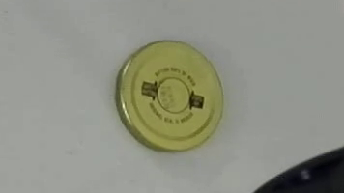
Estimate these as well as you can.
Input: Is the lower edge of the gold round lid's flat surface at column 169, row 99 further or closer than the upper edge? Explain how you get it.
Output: Normal (right, down, forward): [0.42, -0.21, -0.88]
Result: closer
